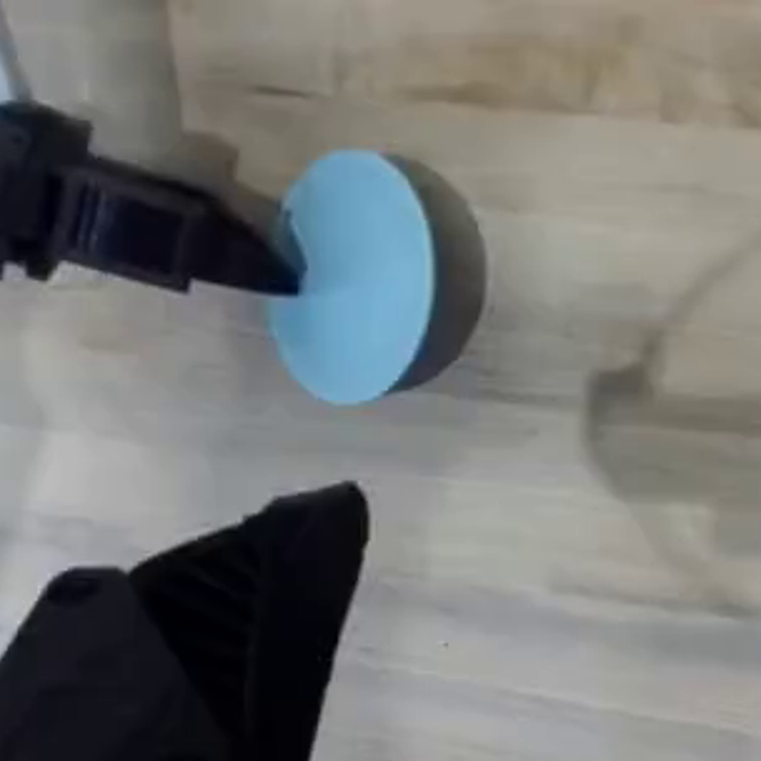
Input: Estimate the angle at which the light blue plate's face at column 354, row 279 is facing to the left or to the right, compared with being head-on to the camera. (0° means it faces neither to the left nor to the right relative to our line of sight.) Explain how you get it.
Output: Normal (right, down, forward): (-0.70, 0.03, -0.71)
Result: 46° to the left
